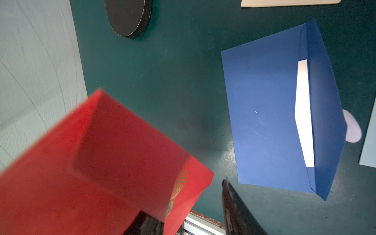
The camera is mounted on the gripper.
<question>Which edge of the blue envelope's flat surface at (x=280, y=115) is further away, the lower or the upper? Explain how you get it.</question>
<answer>Normal (right, down, forward): x=-0.48, y=0.20, z=-0.85
Result: lower</answer>
